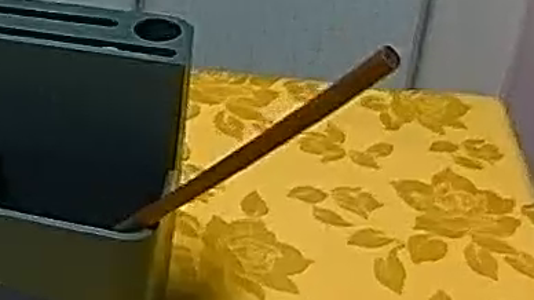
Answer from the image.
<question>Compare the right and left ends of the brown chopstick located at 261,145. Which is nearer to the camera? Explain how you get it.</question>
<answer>Ends: right 397,52; left 120,232
Axis, left to right (right, down, forward): (0.64, -0.39, -0.66)
Result: right</answer>
